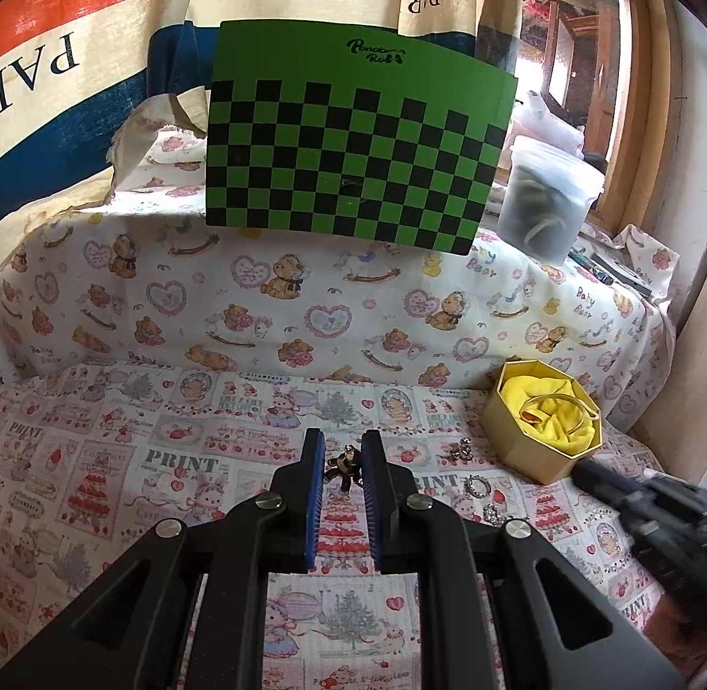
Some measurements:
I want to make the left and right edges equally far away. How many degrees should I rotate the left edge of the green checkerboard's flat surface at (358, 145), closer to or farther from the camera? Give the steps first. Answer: Normal (right, down, forward): [0.09, 0.65, -0.75]
Result: turn it farther from the camera by 6°
